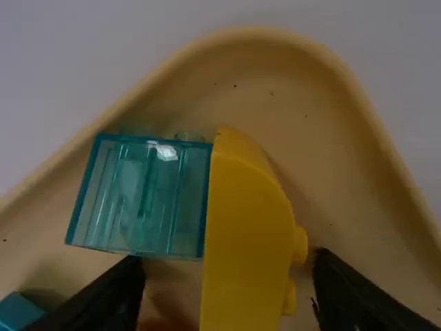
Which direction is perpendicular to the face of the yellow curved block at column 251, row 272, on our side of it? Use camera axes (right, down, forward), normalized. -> [-0.01, 0.23, -0.97]
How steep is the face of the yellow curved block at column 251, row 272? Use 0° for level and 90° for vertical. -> 3 degrees.
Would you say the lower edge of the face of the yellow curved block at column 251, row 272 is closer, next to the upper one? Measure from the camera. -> No.
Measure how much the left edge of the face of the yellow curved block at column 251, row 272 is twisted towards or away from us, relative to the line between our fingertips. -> 1 degree towards us.
